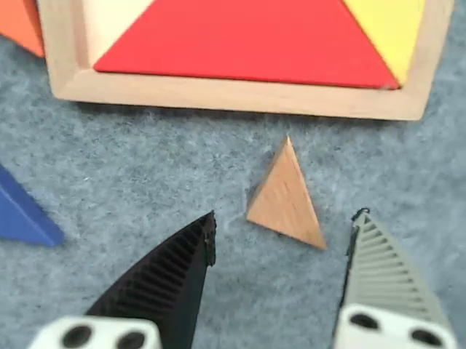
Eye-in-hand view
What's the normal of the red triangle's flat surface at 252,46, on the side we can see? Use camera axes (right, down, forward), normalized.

x=0.00, y=0.36, z=-0.93

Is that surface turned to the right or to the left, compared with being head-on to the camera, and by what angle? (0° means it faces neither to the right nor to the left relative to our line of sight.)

to the right by 3°

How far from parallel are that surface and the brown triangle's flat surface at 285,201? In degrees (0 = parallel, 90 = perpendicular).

2°

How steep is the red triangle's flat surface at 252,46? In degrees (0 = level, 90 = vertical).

0°

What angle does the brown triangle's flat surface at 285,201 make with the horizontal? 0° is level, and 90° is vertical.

1°

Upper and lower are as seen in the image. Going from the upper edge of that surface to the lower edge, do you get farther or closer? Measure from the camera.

farther

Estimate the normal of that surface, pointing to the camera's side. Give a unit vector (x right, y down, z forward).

x=0.00, y=0.39, z=-0.92

